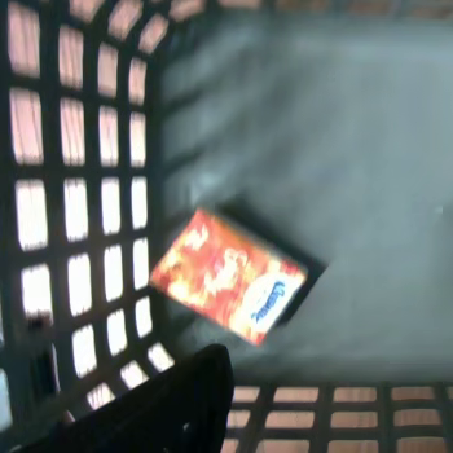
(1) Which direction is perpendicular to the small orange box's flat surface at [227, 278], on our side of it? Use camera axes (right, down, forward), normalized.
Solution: x=-0.28, y=0.08, z=-0.96
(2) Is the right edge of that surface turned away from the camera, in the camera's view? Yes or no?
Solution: No.
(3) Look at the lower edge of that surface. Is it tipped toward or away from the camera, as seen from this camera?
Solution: Away.
